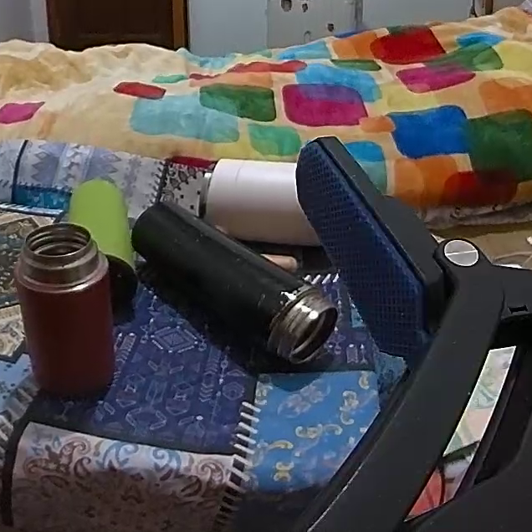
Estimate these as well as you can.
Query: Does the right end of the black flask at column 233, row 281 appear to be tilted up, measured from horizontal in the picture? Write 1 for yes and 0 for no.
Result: 0
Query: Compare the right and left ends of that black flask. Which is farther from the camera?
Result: left
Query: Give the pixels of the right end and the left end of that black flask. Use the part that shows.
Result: column 326, row 341 and column 140, row 215
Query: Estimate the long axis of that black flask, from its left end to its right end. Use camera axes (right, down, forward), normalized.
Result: x=0.71, y=0.46, z=-0.54
